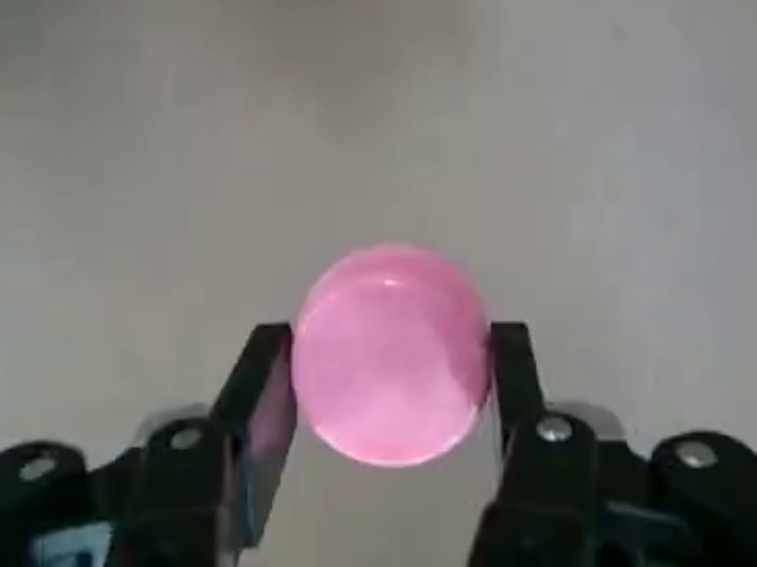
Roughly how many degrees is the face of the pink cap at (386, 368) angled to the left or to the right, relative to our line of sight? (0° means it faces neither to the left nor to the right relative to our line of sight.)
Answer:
4° left
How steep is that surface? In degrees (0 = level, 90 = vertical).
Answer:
13°
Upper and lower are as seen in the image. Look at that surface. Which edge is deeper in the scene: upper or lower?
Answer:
Lower
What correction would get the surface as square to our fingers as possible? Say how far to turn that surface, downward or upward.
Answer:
Turn it 7° down
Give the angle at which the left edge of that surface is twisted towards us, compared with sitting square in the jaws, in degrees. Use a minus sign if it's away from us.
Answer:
0
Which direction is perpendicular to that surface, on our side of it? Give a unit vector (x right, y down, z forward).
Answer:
[-0.08, 0.24, -0.97]
